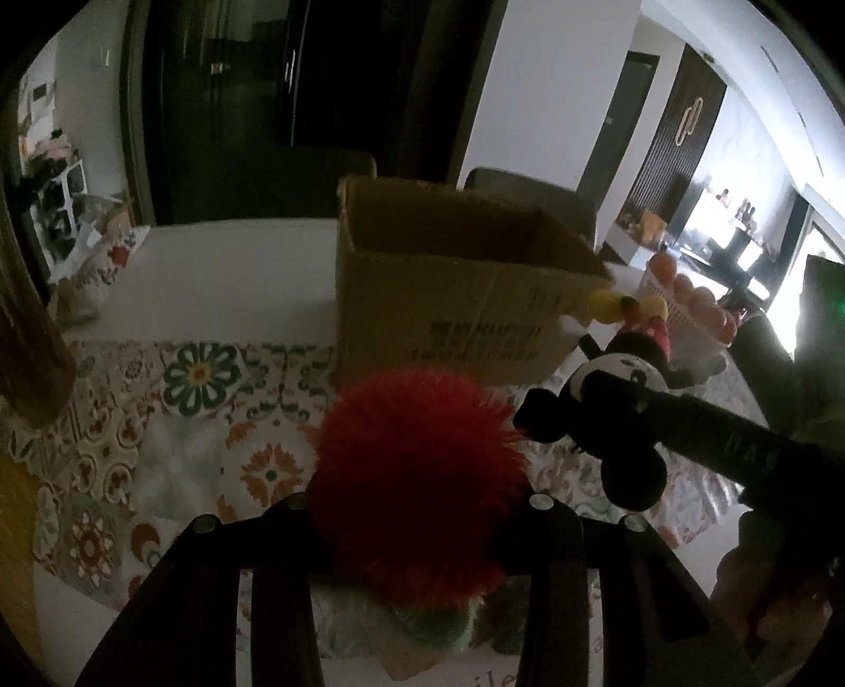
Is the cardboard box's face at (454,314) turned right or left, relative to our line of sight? Right
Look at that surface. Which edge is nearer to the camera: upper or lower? Upper
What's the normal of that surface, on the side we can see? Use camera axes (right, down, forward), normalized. [0.18, 0.75, -0.64]
